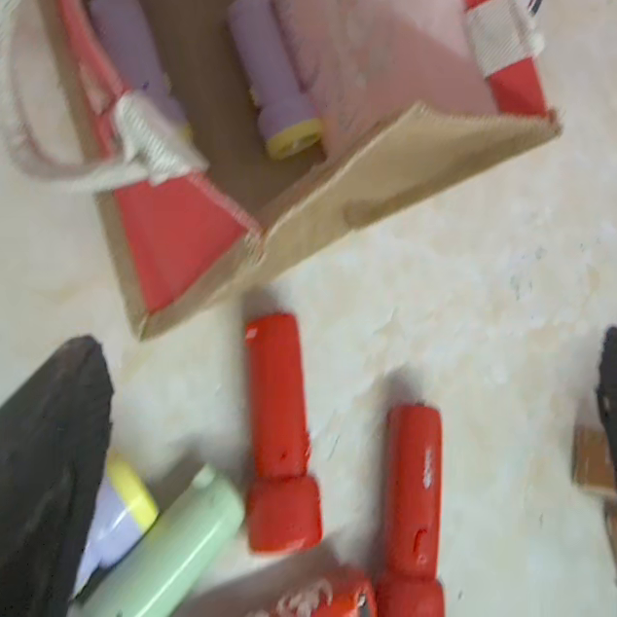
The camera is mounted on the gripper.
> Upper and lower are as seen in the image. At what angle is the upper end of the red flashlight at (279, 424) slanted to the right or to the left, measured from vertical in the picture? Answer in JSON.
{"direction": "left", "degrees": 3}
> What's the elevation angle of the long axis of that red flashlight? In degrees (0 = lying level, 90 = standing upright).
5°
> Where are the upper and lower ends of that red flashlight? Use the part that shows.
(274, 313) and (286, 552)
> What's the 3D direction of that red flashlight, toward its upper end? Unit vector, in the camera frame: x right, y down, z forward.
(-0.09, -0.99, 0.14)
